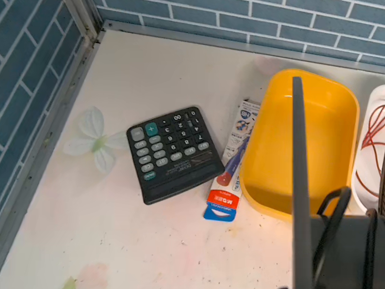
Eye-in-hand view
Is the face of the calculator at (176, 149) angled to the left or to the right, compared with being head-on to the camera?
Left
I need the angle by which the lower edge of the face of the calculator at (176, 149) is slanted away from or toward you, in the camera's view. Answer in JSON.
{"direction": "toward", "degrees": 33}
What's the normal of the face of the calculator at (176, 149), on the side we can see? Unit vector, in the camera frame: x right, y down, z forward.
(-0.14, -0.54, -0.83)
